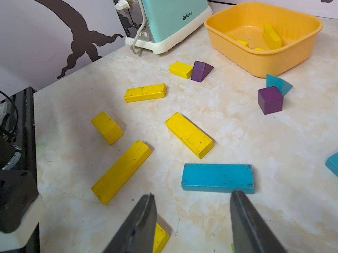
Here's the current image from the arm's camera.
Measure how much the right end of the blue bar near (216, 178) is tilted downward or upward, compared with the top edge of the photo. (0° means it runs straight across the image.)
Up by 1 degree

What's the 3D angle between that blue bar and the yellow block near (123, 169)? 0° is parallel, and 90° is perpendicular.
58 degrees

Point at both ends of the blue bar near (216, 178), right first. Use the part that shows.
(253, 177) and (181, 178)

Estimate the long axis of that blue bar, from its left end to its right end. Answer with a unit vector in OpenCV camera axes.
x=0.94, y=-0.07, z=-0.35

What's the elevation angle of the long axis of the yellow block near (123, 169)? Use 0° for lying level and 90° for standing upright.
1 degree

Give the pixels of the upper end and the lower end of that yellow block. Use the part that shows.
(145, 144) and (97, 197)

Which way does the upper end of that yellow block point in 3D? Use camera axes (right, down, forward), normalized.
x=0.65, y=-0.69, z=0.33

